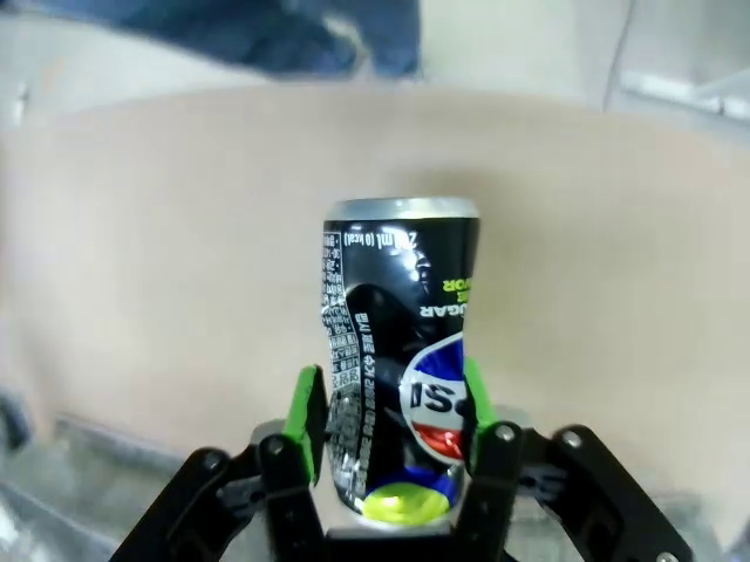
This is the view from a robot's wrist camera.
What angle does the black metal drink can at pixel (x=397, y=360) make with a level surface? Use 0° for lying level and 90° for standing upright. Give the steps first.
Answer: Ends: upper (x=396, y=197); lower (x=395, y=523)
Axis, lower to upper (right, down, forward): x=-0.01, y=-1.00, z=-0.08
Up: x=-0.19, y=0.23, z=-0.96
Result: 8°
